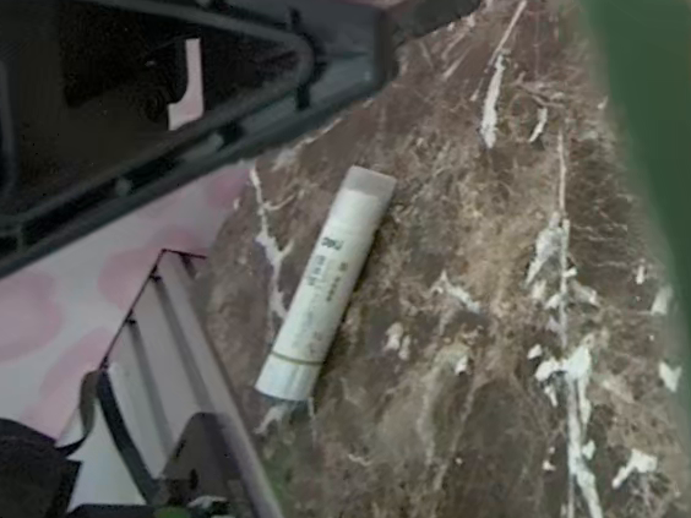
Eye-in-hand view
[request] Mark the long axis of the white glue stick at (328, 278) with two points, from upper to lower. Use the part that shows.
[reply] (372, 170) and (279, 399)
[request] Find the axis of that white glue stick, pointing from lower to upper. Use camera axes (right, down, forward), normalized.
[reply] [0.31, -0.95, -0.09]
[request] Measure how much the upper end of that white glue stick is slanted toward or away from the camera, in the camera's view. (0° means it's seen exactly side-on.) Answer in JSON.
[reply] {"direction": "toward", "degrees": 6}
